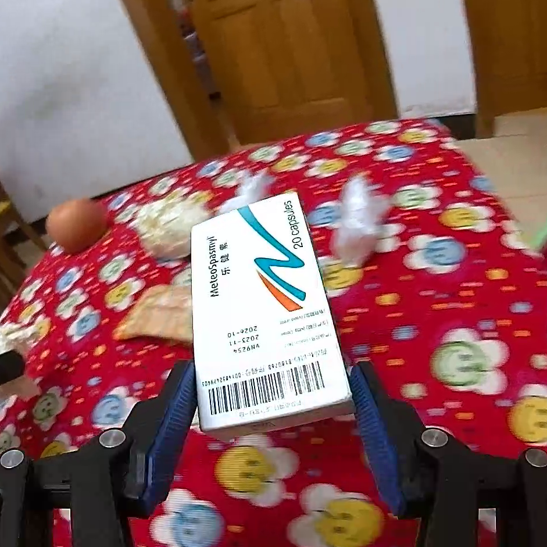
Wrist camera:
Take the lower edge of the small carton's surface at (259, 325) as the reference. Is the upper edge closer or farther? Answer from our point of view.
Farther.
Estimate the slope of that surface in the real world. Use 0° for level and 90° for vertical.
14 degrees.
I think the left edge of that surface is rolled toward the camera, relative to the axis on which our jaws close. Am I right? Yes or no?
No.
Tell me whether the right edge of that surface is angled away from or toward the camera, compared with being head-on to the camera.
Toward.
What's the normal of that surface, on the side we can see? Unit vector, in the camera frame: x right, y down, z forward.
[-0.25, -0.54, -0.81]
